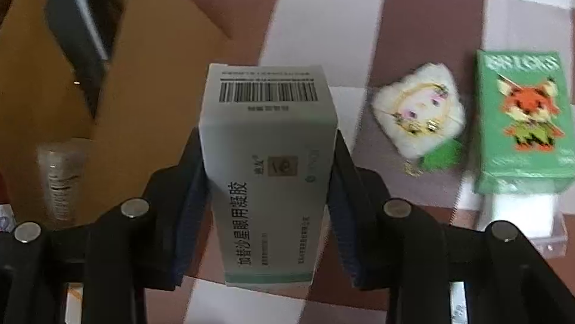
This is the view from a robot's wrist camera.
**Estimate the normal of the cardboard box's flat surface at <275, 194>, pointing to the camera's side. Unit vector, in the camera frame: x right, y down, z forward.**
x=0.07, y=0.68, z=-0.73

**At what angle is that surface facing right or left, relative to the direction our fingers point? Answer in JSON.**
{"direction": "right", "degrees": 1}

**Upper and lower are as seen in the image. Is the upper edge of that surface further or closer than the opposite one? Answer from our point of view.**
Closer

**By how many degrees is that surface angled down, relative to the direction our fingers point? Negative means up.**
9

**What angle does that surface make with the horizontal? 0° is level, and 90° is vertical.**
48°

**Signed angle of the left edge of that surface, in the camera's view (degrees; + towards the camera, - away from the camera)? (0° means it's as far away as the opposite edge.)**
4

